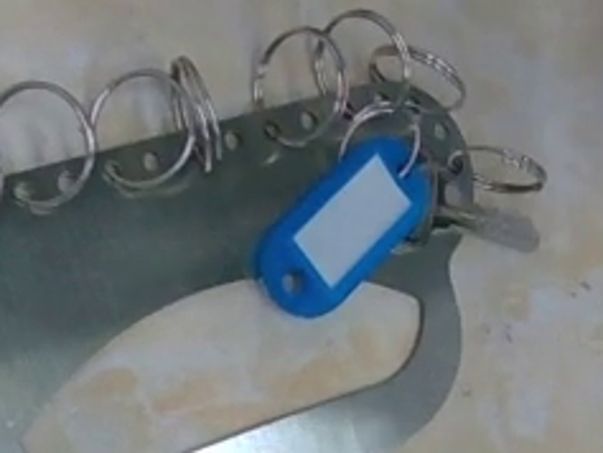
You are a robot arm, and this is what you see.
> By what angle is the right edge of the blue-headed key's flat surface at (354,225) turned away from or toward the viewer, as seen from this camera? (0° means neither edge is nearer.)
34° away
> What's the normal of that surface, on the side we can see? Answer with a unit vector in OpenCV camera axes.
(0.51, -0.23, -0.83)
